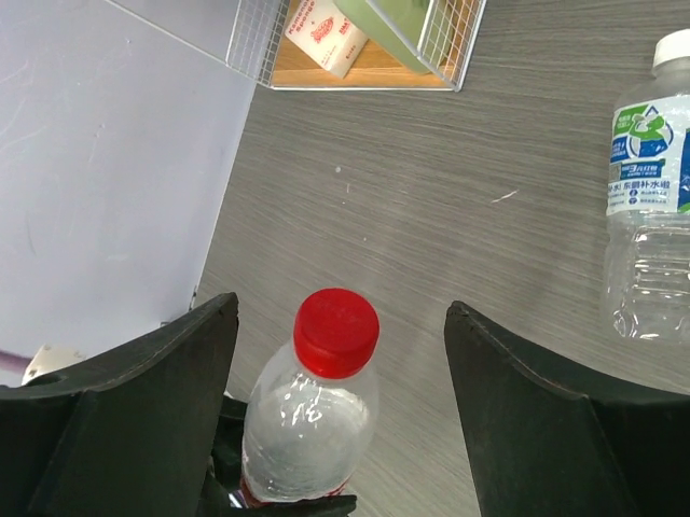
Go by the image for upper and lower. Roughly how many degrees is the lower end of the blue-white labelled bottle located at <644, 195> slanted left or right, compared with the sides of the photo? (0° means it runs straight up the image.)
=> left by 2 degrees
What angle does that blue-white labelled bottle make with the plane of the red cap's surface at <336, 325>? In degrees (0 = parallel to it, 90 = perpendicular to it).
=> 37 degrees
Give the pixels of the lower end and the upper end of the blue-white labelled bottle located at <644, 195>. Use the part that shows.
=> <638, 340> and <651, 37>
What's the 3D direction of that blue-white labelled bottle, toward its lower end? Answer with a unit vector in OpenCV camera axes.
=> x=-0.06, y=1.00, z=-0.02
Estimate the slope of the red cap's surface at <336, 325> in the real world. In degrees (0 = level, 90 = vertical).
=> 55 degrees
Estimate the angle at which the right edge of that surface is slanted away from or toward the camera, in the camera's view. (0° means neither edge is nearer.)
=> away by 7 degrees
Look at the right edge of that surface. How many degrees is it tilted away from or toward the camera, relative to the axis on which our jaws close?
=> away by 7 degrees
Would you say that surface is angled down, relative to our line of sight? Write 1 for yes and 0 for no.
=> 0
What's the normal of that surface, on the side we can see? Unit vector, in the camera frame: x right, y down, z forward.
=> x=0.12, y=-0.61, z=-0.78
